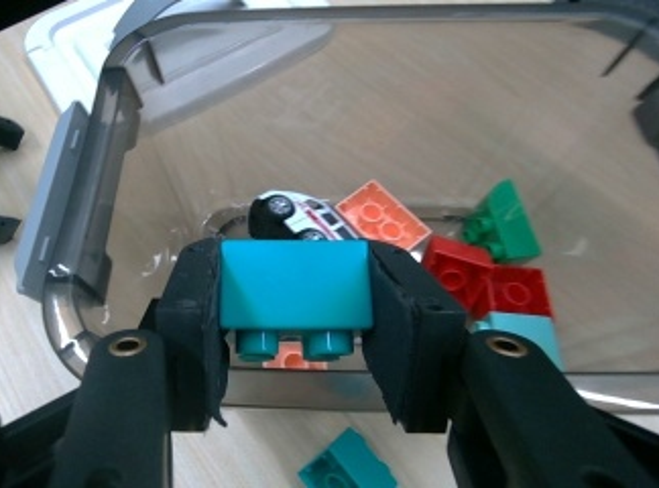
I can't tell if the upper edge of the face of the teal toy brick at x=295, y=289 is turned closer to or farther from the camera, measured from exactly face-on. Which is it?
farther from the camera

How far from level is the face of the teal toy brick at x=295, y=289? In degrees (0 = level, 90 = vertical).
13°

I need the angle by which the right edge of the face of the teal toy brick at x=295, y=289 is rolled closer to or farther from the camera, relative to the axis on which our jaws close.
2° farther from the camera

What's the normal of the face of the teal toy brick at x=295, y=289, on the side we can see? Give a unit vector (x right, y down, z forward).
(0.20, -0.27, -0.94)

